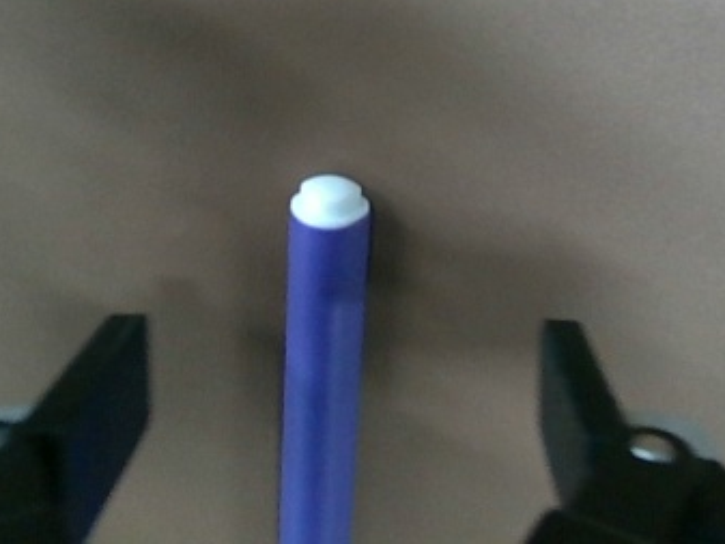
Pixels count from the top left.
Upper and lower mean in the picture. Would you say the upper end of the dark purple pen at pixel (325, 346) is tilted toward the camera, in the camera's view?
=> yes
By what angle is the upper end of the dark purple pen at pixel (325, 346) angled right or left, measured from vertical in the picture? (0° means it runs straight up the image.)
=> 3° right
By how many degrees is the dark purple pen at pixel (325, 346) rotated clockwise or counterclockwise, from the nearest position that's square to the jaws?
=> 5° clockwise
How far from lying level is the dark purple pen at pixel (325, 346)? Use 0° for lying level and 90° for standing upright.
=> 1°
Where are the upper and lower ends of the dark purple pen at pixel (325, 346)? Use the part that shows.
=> (335, 175) and (314, 543)
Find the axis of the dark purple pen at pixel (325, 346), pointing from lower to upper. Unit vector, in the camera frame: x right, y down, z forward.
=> x=0.06, y=-0.87, z=-0.49
